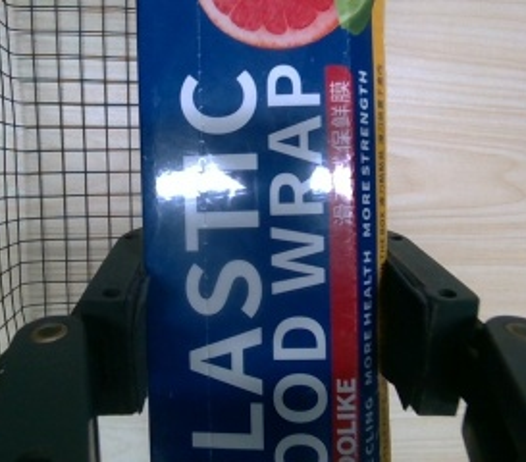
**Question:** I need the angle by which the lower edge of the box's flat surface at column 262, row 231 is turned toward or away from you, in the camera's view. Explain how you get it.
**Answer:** Normal (right, down, forward): [0.05, 0.05, -1.00]
Result: Away from me by 3 deg

